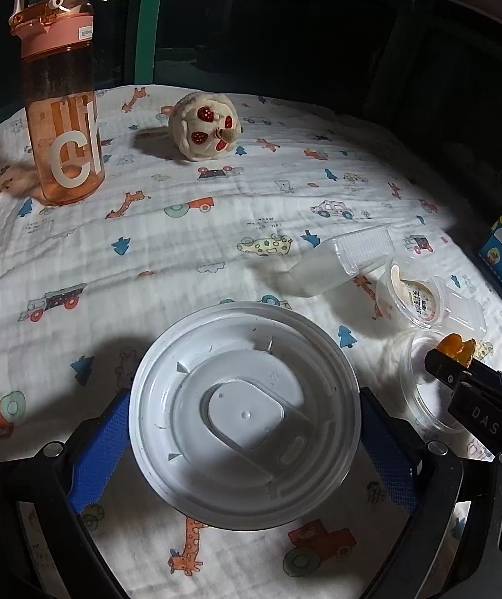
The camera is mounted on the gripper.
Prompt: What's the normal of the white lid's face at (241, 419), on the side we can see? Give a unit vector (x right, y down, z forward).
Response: [0.08, -0.53, -0.84]

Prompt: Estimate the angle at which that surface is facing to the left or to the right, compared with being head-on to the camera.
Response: 3 degrees right

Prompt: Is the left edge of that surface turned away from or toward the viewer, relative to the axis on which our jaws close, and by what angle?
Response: 2 degrees toward

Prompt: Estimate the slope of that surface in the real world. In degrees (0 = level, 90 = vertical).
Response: 7 degrees

